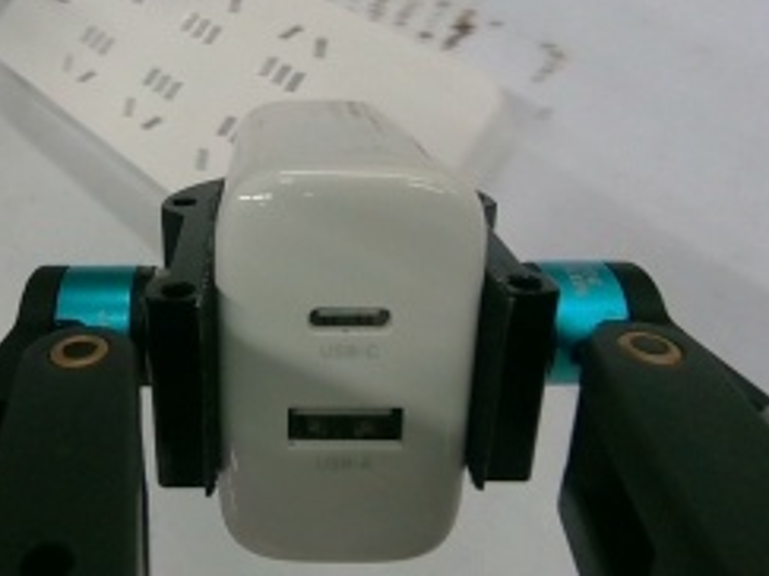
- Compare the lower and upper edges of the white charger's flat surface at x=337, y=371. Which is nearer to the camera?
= The upper edge
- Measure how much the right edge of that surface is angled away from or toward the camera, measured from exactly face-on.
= Away from the camera by 6°
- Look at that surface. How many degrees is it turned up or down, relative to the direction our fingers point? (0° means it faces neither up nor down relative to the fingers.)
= Up by 3°
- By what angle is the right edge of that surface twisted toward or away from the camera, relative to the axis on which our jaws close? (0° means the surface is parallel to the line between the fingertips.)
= Toward the camera by 1°
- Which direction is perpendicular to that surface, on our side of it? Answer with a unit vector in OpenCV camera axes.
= [0.16, 0.38, -0.91]
